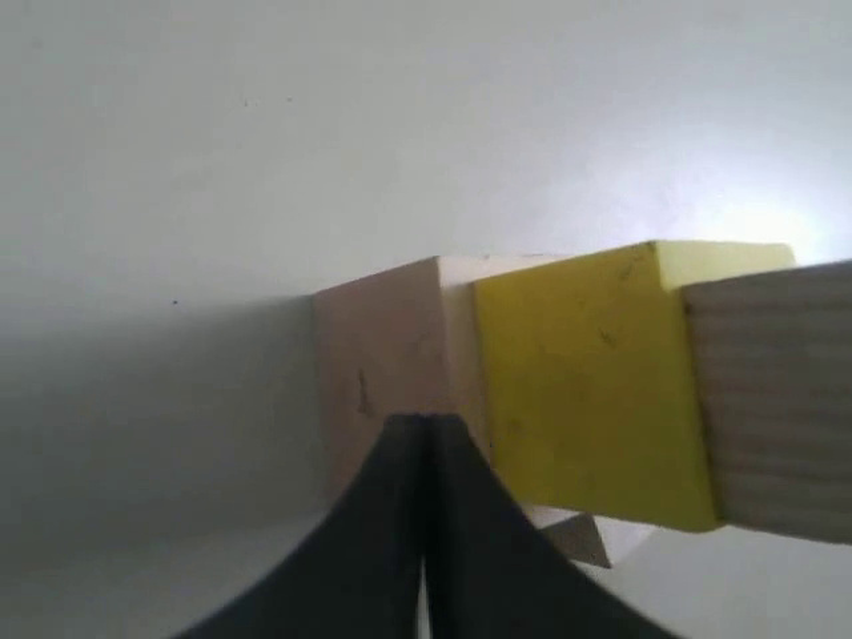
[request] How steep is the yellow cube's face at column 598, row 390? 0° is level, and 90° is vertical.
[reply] 89°.
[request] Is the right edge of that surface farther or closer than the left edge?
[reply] Closer.
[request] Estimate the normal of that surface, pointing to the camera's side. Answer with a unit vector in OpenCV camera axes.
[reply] (-0.80, 0.06, -0.60)
